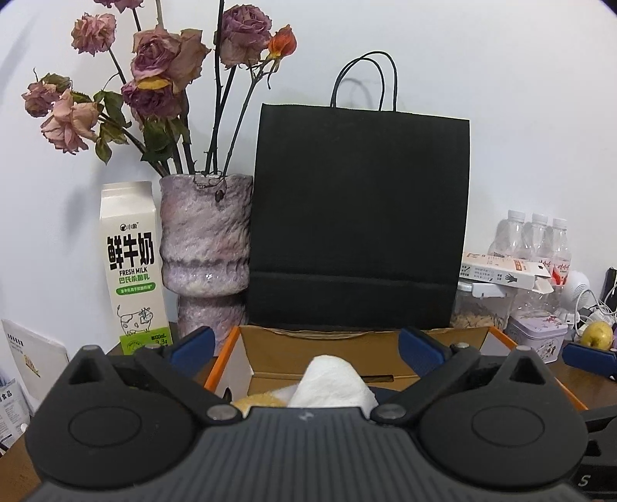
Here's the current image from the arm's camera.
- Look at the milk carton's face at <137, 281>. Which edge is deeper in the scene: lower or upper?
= Lower.
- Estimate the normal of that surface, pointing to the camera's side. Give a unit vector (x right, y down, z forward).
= [0.58, 0.18, -0.80]
